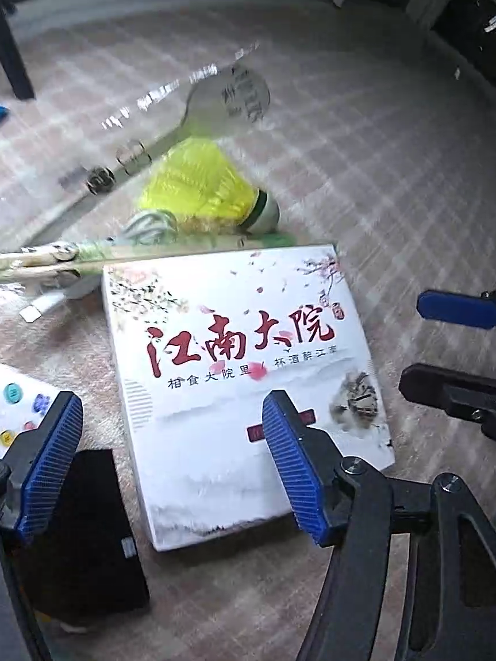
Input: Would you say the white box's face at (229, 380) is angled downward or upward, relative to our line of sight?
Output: Upward.
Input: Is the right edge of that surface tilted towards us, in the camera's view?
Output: No.
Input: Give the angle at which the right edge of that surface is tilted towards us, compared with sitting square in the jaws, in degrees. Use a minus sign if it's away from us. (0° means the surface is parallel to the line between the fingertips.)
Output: -7
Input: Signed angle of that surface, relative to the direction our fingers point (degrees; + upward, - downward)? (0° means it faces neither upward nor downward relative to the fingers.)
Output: 37
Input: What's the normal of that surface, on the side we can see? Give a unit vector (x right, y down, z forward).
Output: x=0.32, y=-0.29, z=-0.90
